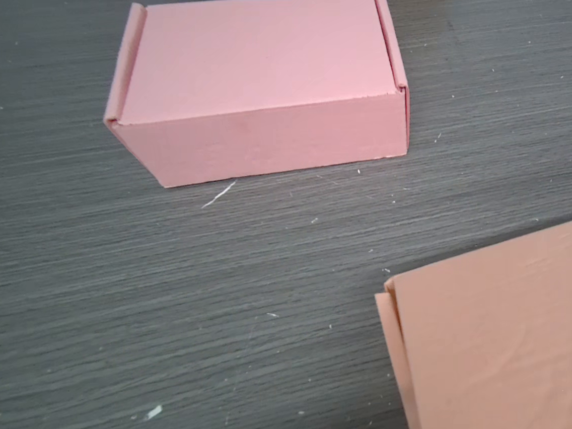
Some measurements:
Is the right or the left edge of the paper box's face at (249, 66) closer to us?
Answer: right
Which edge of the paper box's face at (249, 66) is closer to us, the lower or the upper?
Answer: lower
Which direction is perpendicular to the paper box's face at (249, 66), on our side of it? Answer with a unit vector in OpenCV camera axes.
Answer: [-0.29, -0.59, -0.75]
